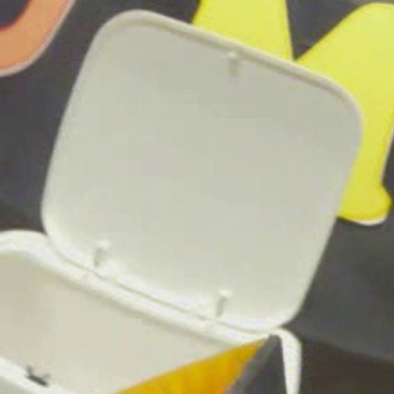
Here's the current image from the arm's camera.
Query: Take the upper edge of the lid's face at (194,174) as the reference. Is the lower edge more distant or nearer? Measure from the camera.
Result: more distant
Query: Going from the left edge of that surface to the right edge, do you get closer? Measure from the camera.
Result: yes
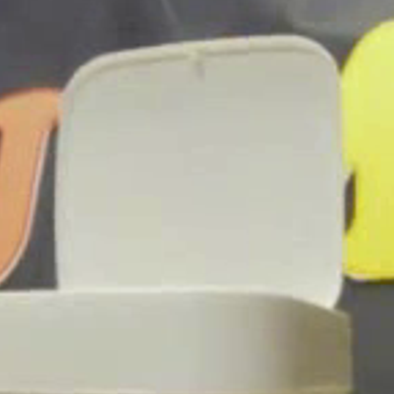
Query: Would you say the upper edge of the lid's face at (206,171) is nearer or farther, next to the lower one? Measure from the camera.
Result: farther
